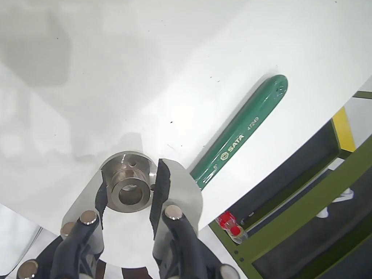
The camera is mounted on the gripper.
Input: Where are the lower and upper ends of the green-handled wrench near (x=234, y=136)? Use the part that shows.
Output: (x=194, y=183) and (x=284, y=76)
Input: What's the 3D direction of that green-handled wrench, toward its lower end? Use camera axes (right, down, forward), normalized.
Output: x=-0.61, y=0.79, z=-0.01
